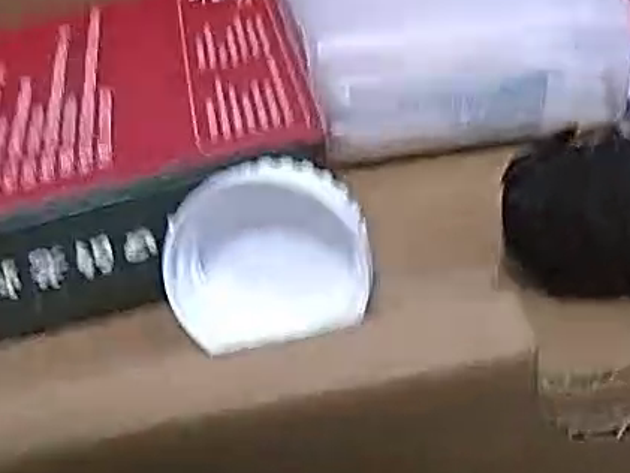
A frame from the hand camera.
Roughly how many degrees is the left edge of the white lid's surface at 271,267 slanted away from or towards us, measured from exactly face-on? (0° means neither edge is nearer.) away from us by 7°
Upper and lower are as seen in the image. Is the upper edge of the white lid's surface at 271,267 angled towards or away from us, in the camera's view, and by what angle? towards us by 12°
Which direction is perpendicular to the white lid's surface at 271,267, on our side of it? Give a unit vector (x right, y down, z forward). [-0.08, 0.17, -0.98]
